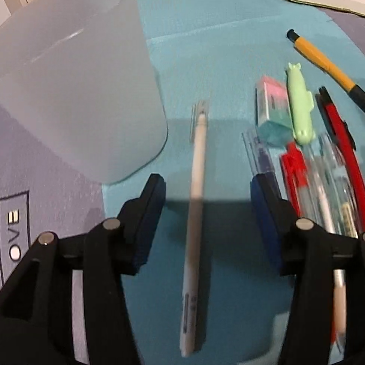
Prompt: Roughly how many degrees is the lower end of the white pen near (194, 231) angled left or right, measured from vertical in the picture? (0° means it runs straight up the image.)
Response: Left by 4°

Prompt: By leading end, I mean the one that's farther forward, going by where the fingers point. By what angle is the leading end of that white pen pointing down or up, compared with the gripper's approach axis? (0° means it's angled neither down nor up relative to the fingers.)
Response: Up by 42°

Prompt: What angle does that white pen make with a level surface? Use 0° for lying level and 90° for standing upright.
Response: 0°

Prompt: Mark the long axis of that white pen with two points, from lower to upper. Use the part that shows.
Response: (187, 357) and (203, 101)

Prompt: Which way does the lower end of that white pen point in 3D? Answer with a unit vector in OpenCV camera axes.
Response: (-0.09, 0.95, -0.29)

